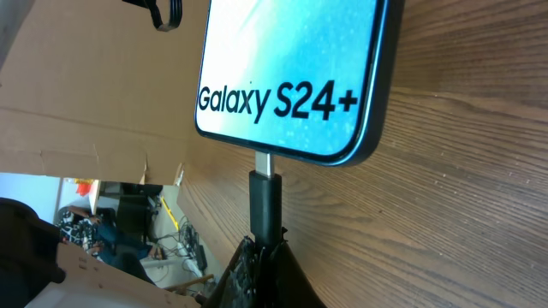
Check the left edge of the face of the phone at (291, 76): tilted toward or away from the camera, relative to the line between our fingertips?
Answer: away
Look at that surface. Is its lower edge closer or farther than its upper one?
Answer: closer
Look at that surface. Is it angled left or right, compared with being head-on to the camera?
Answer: left
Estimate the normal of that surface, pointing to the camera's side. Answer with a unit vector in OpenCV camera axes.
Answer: (-0.71, -0.09, -0.69)
